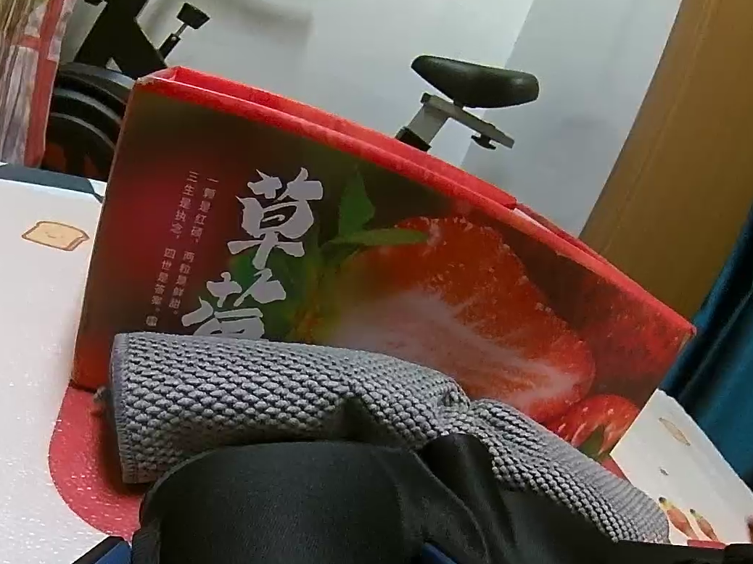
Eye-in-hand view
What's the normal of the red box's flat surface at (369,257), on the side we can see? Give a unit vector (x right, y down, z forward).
[0.27, 0.40, -0.88]
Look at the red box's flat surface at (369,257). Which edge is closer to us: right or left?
the left edge
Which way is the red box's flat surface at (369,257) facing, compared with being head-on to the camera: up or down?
down
